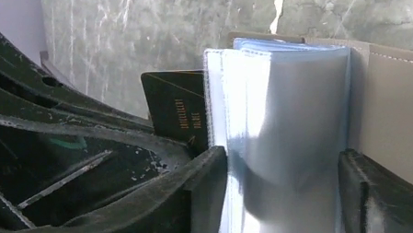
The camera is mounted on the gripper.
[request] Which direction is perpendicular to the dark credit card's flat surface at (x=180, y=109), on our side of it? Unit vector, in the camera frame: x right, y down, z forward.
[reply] (-0.17, 0.44, -0.88)
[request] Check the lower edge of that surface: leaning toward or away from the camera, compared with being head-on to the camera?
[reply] away
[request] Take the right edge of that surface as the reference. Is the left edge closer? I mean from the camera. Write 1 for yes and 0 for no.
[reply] 0
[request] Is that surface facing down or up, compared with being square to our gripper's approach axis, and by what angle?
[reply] up by 25°
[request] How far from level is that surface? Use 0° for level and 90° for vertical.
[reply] 48°
